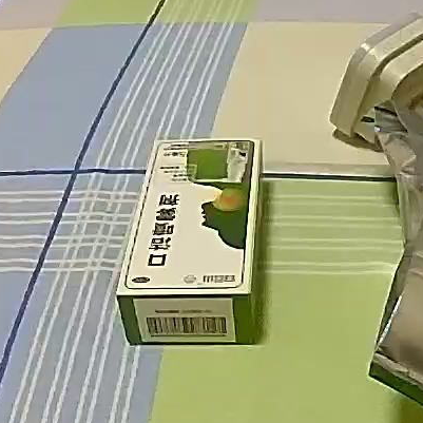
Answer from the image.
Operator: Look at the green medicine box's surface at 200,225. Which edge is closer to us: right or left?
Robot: right
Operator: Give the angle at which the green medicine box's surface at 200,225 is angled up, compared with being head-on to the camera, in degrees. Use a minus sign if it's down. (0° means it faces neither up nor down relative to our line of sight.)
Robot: 50
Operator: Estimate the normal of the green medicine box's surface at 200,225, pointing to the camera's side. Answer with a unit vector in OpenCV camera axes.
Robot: (-0.08, -0.78, -0.62)
